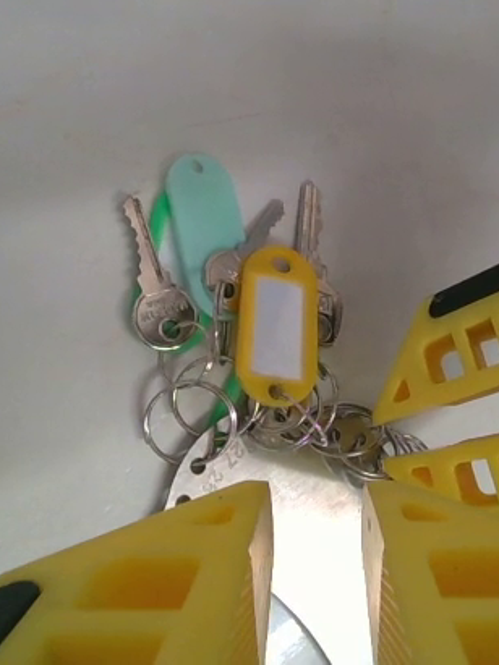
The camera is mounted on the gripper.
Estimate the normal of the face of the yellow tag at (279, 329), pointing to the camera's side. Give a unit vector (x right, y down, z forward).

[0.30, -0.32, -0.90]

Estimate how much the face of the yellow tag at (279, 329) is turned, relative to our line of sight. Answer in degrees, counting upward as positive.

20

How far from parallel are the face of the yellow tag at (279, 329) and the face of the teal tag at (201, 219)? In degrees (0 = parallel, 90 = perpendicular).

14 degrees.

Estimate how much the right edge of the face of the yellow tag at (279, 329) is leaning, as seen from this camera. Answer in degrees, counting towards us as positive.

-21

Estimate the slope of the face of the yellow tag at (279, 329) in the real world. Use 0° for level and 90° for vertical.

16 degrees.

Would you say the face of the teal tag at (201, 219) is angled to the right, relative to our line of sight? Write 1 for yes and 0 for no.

1

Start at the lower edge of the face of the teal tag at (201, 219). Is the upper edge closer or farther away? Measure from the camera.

Farther away.

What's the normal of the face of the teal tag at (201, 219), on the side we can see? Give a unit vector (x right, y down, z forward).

[0.42, -0.11, -0.90]

